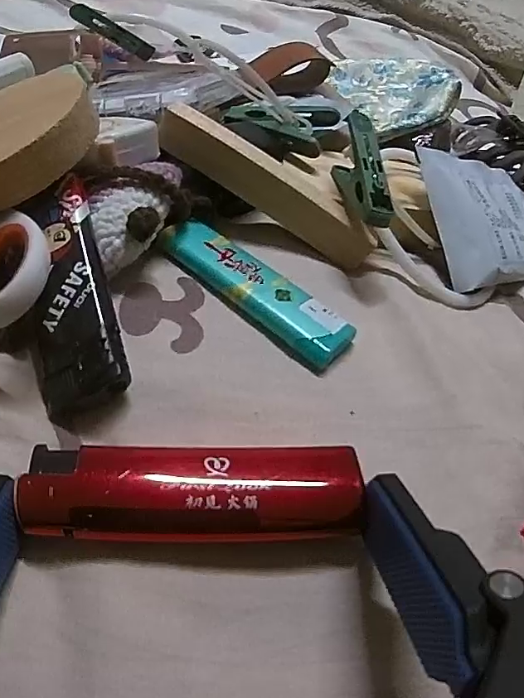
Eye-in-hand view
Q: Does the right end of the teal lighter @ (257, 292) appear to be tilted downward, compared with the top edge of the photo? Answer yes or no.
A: yes
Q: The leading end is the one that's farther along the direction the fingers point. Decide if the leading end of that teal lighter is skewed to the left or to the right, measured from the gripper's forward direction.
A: left
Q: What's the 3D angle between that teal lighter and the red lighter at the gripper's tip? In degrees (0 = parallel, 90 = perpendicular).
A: 52°
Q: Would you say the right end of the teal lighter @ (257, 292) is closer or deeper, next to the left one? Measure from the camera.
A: closer
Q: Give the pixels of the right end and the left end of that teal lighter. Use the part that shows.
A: (340, 361) and (173, 225)
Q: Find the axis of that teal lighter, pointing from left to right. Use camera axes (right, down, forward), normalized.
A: [0.70, 0.62, -0.35]
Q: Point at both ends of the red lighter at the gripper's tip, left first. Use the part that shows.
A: (14, 494) and (364, 489)
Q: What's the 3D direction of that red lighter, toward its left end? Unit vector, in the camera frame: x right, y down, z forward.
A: [-0.98, 0.00, -0.21]
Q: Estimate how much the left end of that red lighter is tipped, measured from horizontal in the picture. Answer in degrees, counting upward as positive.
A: -1
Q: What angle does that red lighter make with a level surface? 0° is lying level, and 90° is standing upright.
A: 3°
